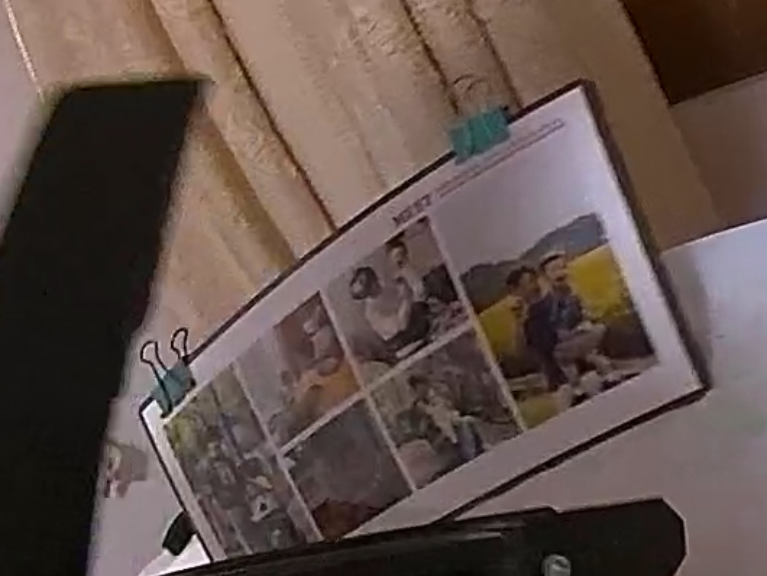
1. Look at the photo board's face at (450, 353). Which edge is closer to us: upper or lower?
upper
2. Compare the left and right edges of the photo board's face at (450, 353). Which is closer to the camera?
right
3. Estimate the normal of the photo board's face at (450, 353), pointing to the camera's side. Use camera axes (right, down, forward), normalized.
(-0.50, 0.13, -0.85)
